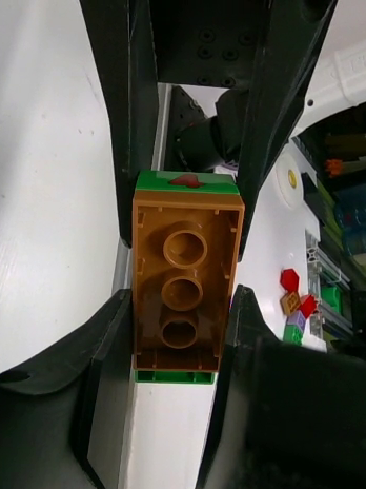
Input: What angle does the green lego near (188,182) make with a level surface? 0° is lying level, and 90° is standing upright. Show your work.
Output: Ends: right (239,185); left (137,179)
Axis, left to right (right, down, forward): [1.00, 0.06, 0.04]
Up: [0.80, -0.20, -0.57]
Result: 49°
